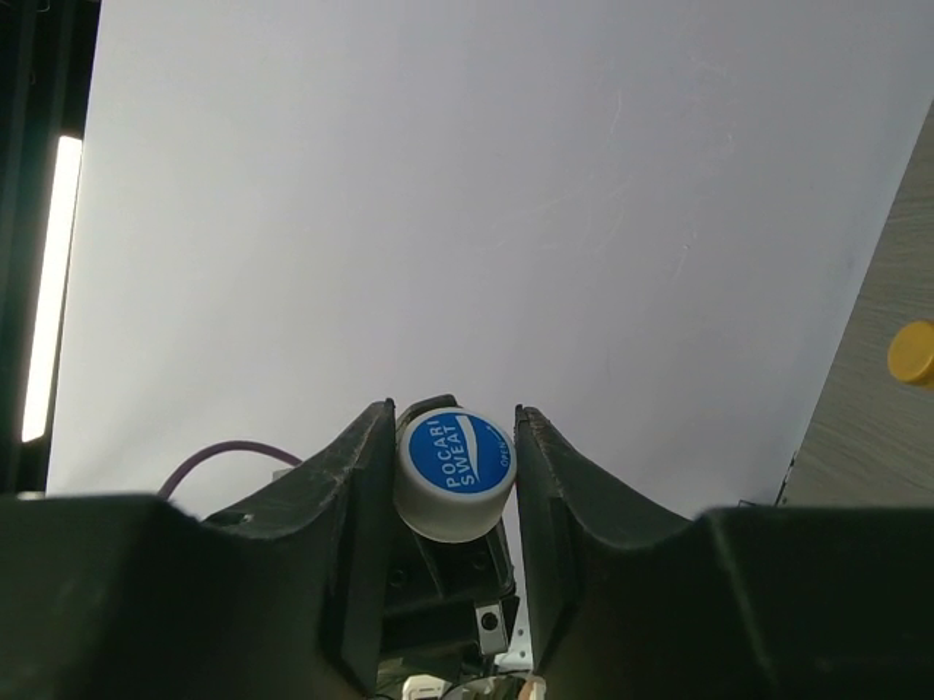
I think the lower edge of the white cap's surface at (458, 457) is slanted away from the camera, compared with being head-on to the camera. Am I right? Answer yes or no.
No.

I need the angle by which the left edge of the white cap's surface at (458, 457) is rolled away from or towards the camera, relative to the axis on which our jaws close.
Towards by 6 degrees.

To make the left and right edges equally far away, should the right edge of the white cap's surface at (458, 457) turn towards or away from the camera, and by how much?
Turn it towards the camera by 7 degrees.

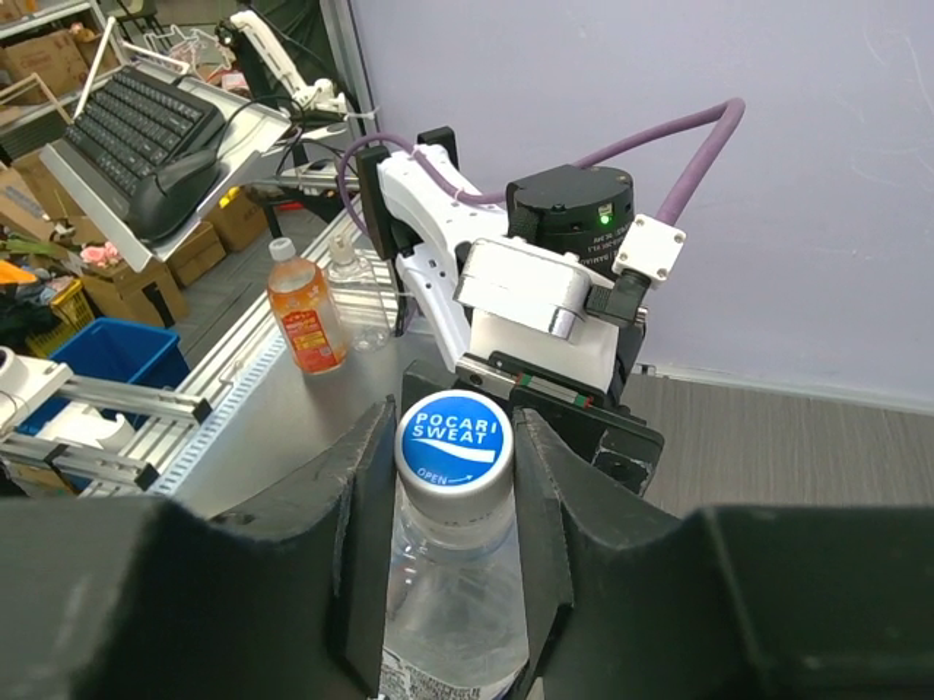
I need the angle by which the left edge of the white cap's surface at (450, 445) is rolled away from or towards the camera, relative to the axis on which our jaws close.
Away by 2 degrees.

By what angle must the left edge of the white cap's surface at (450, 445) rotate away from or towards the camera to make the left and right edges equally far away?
Turn it towards the camera by 4 degrees.

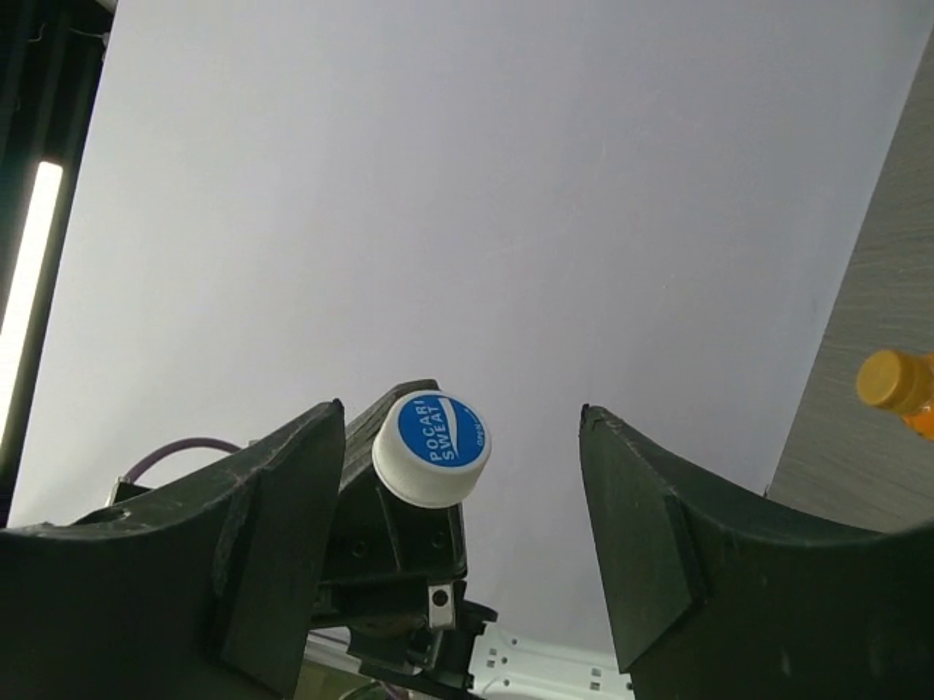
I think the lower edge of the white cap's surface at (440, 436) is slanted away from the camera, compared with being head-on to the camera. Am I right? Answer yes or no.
No.

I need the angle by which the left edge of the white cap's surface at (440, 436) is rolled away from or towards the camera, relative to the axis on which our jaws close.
Towards by 15 degrees.

